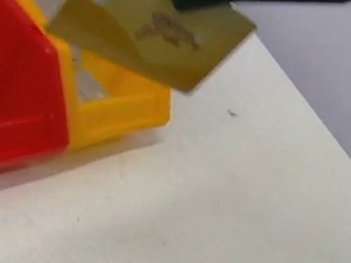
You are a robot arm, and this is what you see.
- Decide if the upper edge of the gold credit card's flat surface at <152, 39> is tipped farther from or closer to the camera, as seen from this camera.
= closer
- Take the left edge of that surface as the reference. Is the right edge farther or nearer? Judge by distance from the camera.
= farther
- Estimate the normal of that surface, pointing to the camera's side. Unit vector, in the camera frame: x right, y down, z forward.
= (0.27, 0.77, -0.58)
